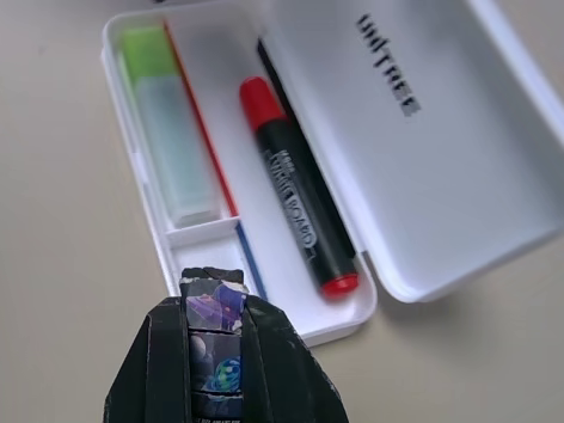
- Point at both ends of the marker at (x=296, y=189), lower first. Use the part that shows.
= (x=340, y=296) and (x=249, y=77)
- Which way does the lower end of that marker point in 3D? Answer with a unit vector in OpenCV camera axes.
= (0.34, 0.84, -0.42)
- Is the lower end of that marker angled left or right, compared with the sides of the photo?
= Right
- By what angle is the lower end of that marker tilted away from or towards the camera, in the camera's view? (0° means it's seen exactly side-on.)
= 28° towards
